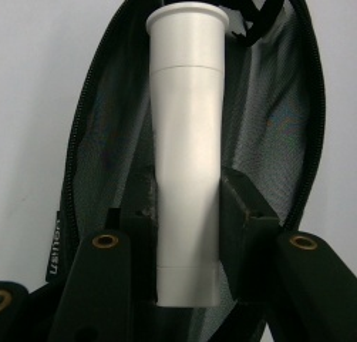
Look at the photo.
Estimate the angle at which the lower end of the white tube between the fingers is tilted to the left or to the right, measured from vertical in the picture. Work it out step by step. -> Ends: lower (186, 308); upper (190, 1)
Result: to the left by 1 degree
